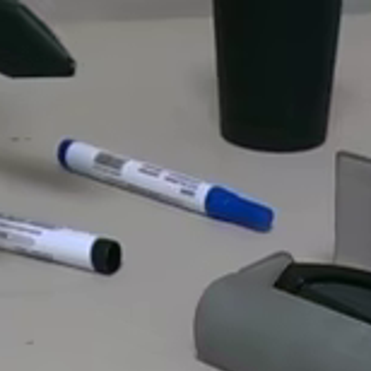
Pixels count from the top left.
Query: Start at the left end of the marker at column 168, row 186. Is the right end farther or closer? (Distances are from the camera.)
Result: Closer
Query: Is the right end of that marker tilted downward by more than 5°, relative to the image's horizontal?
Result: Yes
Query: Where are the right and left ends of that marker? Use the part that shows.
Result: column 273, row 220 and column 58, row 151
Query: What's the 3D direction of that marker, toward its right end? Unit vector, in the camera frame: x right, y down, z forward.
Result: [0.76, 0.21, -0.61]
